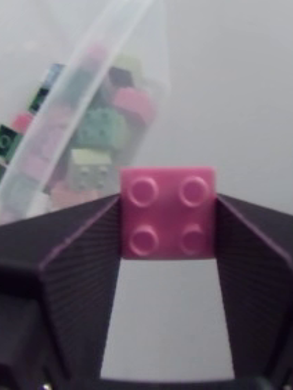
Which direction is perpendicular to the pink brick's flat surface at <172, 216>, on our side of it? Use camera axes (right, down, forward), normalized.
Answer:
x=-0.07, y=0.13, z=-0.99
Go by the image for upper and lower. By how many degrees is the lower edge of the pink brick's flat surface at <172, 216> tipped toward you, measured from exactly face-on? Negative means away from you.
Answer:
-11
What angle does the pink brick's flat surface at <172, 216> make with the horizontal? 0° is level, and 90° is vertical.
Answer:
21°
